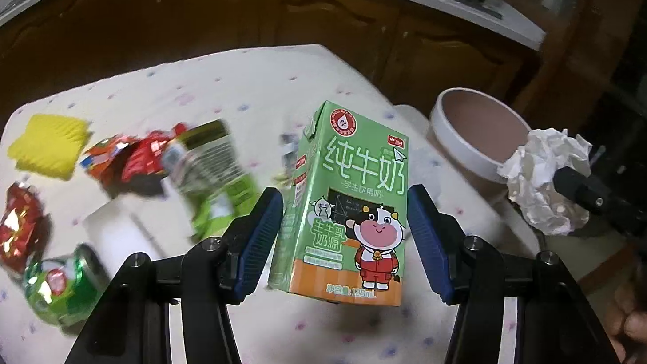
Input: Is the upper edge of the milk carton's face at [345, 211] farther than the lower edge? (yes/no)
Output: Yes.
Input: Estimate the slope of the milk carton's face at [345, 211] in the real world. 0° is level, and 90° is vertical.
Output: 19°.
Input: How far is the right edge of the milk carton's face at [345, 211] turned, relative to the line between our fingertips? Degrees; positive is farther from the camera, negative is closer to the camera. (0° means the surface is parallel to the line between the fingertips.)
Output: 23
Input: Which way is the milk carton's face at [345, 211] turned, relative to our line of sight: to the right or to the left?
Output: To the right.
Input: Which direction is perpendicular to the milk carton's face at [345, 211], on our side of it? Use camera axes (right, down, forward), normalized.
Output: (0.36, -0.37, -0.86)
